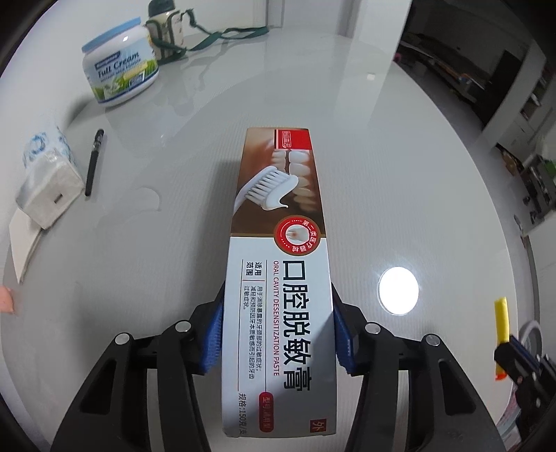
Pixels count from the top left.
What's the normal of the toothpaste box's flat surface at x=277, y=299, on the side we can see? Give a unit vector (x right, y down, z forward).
[0.01, -0.51, -0.86]
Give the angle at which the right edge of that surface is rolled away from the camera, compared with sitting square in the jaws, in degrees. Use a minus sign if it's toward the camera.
0
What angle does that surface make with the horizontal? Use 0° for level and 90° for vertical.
5°
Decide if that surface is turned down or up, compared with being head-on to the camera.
Up
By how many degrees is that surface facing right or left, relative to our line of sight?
1° right
